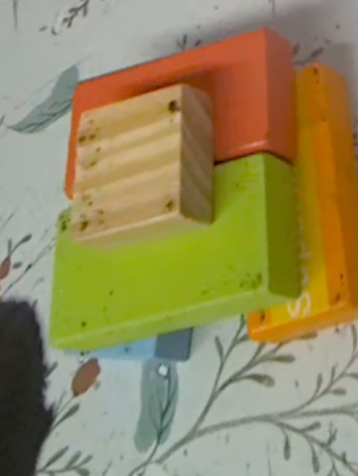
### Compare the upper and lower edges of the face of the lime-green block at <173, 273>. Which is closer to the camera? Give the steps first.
Normal (right, down, forward): (-0.56, -0.17, -0.81)
Result: The lower edge.

